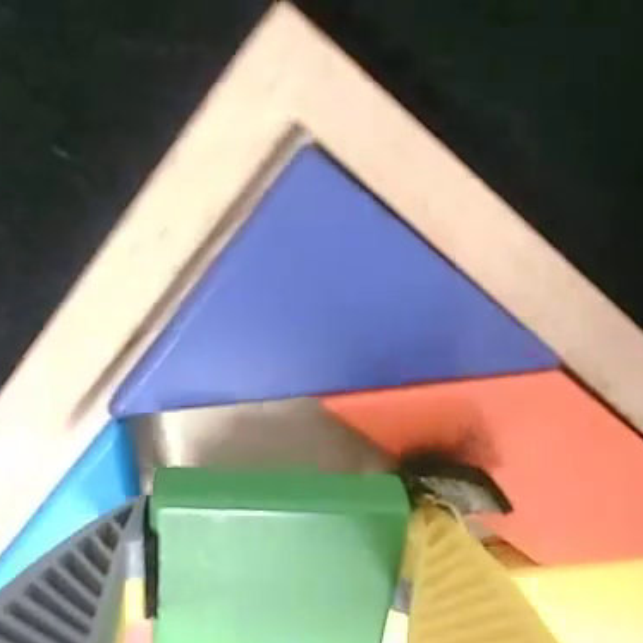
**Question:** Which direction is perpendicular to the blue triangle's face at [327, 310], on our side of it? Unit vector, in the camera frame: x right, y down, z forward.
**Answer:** x=0.10, y=0.40, z=-0.91

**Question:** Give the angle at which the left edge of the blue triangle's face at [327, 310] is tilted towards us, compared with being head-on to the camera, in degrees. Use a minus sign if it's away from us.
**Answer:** 7

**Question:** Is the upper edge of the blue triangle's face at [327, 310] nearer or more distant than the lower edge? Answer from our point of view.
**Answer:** Nearer.

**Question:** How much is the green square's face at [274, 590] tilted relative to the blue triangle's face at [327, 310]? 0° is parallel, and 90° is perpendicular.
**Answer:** 1 deg.

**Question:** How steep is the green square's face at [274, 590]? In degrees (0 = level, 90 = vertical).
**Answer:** 1 deg.

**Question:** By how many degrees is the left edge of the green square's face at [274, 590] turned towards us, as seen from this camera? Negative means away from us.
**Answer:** 4

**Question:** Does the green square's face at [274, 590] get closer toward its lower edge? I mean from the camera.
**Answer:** No.

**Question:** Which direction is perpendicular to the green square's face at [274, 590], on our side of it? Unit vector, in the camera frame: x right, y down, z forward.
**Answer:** x=0.11, y=0.38, z=-0.92

